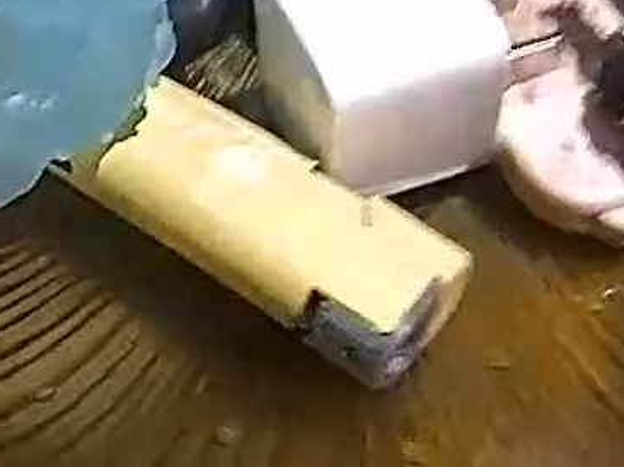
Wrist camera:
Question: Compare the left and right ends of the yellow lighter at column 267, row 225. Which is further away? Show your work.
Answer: Ends: left column 91, row 111; right column 435, row 348
Axis, right to left (right, down, forward): x=-0.83, y=-0.53, z=0.18
Result: The left end.

